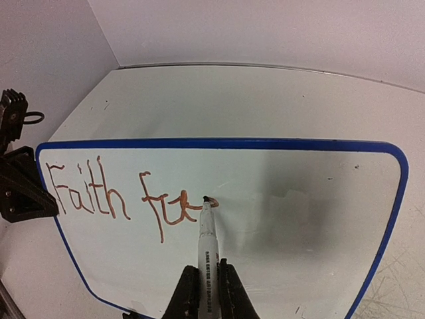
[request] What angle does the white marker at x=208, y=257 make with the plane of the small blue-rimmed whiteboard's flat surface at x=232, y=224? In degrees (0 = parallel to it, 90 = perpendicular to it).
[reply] 73°.
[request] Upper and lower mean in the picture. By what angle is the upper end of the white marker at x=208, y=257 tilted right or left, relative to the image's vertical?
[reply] Left by 2°.
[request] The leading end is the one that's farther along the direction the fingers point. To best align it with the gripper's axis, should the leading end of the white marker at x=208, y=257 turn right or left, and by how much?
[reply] Turn it right by 1°.
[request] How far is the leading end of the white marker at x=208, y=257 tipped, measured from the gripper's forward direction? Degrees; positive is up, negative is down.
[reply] -6
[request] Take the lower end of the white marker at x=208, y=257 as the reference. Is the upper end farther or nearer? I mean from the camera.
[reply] Farther.
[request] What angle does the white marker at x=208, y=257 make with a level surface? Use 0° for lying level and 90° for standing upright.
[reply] 30°.
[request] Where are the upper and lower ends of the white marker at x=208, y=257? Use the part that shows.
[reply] x=206, y=196 and x=210, y=318
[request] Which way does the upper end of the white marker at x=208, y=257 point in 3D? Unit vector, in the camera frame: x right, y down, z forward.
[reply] [-0.04, -0.35, 0.94]
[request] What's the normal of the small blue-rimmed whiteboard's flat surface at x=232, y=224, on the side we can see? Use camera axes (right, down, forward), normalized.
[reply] [-0.25, 0.34, -0.91]
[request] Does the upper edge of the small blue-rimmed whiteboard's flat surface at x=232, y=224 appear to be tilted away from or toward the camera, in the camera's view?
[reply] Toward the camera.
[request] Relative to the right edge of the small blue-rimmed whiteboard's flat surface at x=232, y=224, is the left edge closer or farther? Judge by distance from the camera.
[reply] Farther.
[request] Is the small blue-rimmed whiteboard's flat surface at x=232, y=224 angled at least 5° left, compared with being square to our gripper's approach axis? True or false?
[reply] True.
